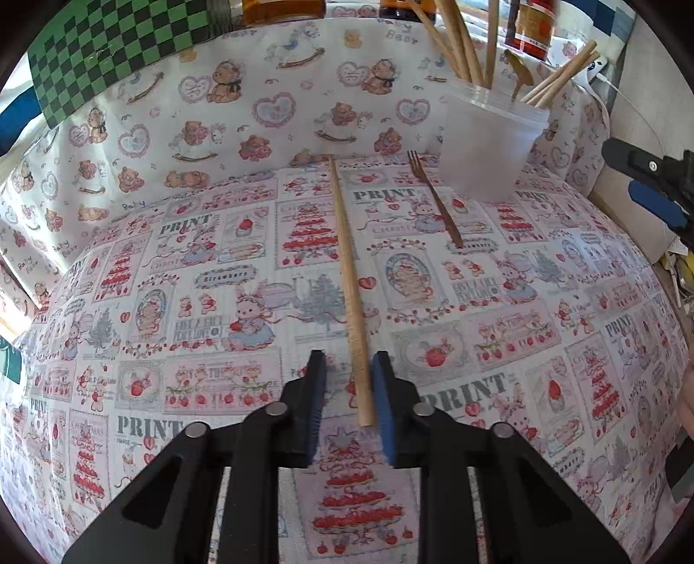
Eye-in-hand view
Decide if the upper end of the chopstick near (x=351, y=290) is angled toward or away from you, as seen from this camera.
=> away from me
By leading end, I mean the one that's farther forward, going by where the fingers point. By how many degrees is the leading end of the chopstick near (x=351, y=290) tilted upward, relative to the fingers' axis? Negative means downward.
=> 40
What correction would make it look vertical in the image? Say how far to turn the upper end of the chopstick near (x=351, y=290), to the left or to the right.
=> turn it to the right by 8°
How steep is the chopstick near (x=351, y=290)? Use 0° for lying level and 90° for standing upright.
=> 0°
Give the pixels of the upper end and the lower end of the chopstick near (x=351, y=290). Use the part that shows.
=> (x=332, y=154) and (x=368, y=426)
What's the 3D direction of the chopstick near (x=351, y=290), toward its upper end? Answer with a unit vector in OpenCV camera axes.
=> x=-0.10, y=-0.80, z=0.59
